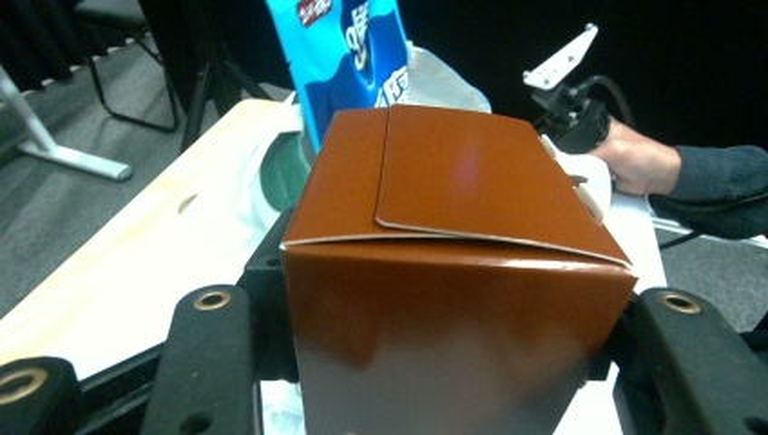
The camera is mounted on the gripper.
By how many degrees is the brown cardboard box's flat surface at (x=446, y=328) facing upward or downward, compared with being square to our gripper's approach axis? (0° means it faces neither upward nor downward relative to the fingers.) down by 15°
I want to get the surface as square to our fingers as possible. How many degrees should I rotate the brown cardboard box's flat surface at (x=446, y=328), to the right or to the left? turn it right by 1°
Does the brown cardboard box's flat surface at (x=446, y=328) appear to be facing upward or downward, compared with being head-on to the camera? down
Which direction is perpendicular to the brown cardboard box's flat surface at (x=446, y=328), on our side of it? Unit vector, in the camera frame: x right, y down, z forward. x=-0.02, y=0.53, z=-0.85
